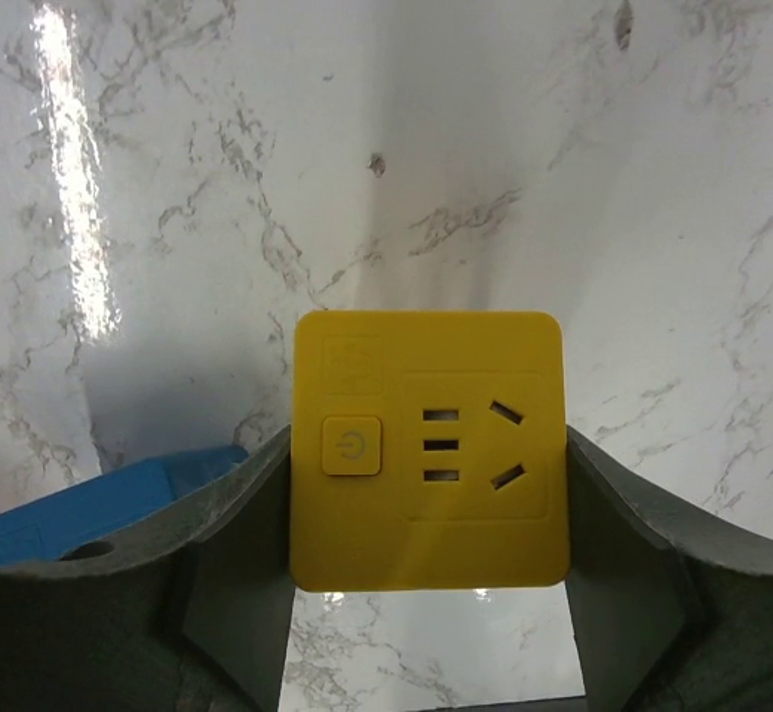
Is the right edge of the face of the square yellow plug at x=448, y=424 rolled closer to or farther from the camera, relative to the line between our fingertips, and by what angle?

4° farther

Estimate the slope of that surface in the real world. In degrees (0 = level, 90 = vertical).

39°

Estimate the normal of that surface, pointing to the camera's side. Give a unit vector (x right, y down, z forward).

x=-0.02, y=-0.12, z=-0.99

